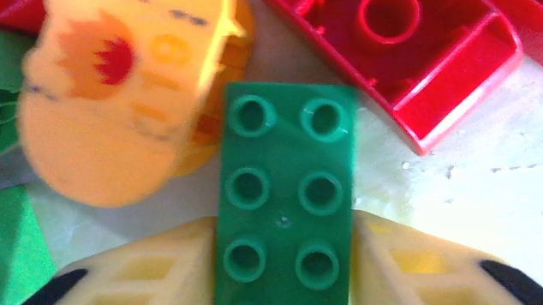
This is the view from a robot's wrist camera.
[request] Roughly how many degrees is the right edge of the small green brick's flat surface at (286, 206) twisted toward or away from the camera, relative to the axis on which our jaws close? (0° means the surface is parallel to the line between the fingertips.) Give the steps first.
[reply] Normal (right, down, forward): [-0.11, 0.15, -0.98]
Line between the fingertips: [1.00, -0.02, -0.03]
Result: Toward the camera by 4 degrees.
